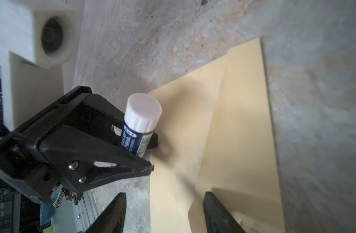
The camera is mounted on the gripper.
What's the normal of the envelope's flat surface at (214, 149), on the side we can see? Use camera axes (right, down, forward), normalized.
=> [-0.61, -0.10, -0.78]
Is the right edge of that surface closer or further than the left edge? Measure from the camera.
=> Closer.
